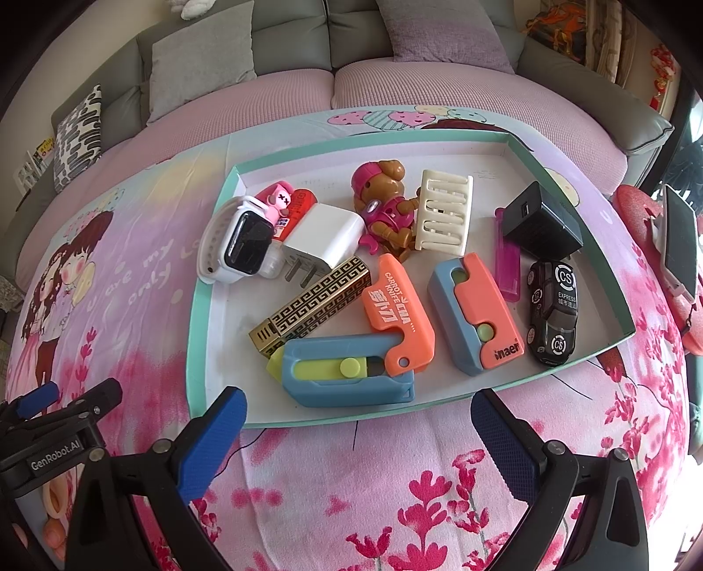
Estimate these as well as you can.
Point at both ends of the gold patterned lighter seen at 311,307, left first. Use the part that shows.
255,347 and 368,268

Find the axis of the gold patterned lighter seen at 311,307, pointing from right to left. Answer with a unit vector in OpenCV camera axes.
(-0.80, 0.55, -0.24)

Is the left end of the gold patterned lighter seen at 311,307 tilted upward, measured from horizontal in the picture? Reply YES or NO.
NO

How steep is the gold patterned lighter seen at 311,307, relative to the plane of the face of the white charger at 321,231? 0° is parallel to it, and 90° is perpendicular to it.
2°

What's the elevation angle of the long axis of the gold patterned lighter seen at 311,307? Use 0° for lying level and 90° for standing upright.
0°

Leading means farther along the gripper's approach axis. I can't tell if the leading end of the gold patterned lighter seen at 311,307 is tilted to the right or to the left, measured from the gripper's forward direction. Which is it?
Right

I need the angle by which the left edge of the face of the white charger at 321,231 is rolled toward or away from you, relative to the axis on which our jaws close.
Away by 5°

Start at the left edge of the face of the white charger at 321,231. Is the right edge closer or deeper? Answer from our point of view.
Closer

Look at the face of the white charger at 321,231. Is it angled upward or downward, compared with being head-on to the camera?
Up

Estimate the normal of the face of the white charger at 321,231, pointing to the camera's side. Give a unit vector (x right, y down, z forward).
(-0.09, -0.47, -0.88)

